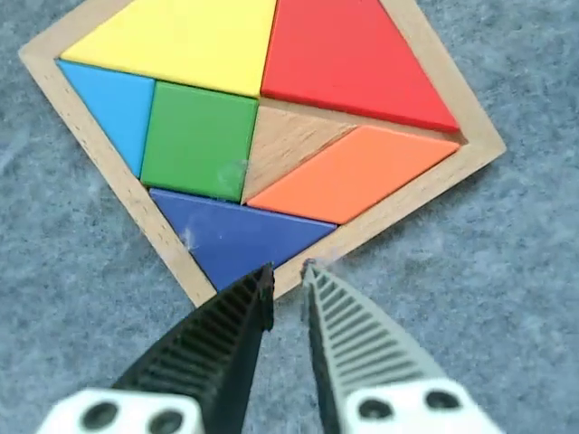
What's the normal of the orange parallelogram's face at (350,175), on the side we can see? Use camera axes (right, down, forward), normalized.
[0.00, 0.11, -0.99]
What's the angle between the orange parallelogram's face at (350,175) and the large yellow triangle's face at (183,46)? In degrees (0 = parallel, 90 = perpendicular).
2°.
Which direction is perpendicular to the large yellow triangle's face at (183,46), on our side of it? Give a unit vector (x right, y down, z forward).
[-0.01, 0.08, -1.00]
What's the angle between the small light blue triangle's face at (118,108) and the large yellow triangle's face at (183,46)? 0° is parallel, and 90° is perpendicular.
1°.
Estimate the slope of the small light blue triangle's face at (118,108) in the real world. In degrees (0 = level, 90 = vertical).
1°.
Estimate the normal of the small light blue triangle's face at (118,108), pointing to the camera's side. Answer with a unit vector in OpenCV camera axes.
[0.00, 0.10, -1.00]
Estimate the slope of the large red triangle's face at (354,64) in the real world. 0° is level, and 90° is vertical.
1°.
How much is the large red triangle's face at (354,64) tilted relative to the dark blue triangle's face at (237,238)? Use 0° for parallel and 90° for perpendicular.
5°.
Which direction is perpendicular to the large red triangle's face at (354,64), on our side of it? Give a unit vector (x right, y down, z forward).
[0.00, 0.07, -1.00]
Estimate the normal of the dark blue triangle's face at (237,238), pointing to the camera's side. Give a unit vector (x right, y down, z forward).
[0.00, 0.16, -0.99]
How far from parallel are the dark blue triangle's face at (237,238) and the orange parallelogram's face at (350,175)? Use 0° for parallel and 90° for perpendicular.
3°.
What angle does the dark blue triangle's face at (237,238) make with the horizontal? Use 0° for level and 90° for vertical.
4°.
